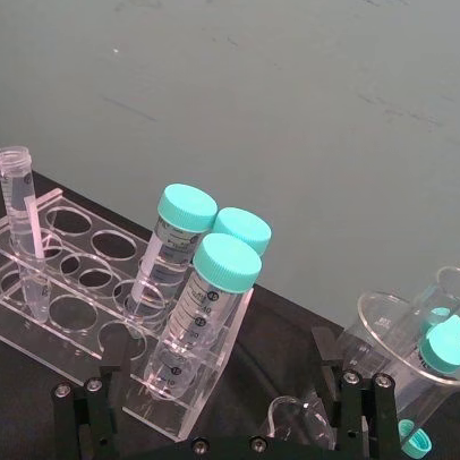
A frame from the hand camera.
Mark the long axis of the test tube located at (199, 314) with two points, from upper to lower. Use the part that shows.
(239, 239) and (157, 395)
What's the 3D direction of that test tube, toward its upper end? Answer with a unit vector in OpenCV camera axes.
(0.41, -0.80, -0.45)
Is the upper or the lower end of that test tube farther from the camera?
the lower end
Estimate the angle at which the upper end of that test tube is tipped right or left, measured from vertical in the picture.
right by 28°
